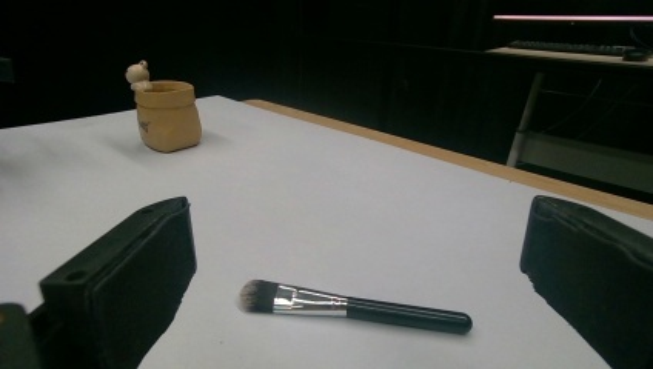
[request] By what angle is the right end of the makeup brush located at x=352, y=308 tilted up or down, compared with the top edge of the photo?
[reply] Down by 8°.
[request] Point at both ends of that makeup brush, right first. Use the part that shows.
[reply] x=472, y=324 and x=240, y=293
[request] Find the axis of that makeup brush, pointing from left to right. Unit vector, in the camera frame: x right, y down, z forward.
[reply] [0.99, 0.08, -0.15]
